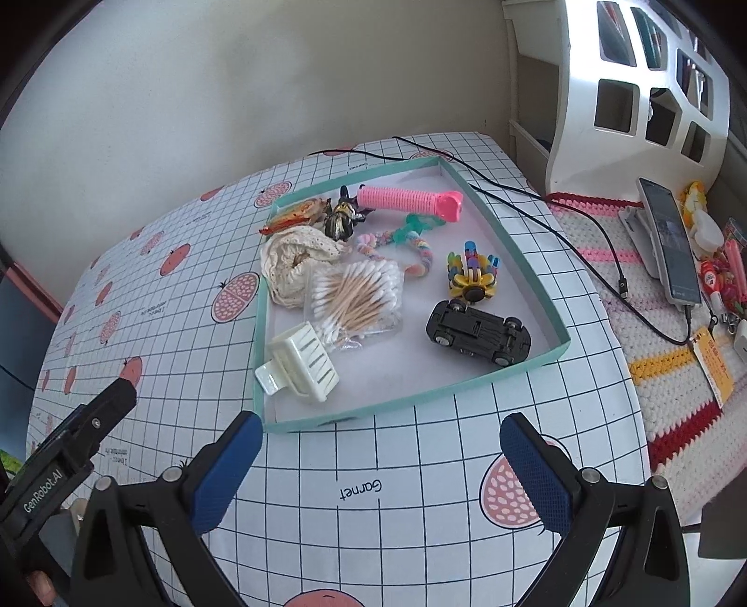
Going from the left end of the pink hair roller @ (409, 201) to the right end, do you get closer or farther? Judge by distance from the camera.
Closer

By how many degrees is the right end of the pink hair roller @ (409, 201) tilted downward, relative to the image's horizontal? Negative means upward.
8

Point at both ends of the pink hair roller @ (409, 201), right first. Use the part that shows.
(461, 209) and (356, 195)

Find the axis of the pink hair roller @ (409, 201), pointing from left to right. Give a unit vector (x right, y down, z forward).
x=0.93, y=0.22, z=-0.31

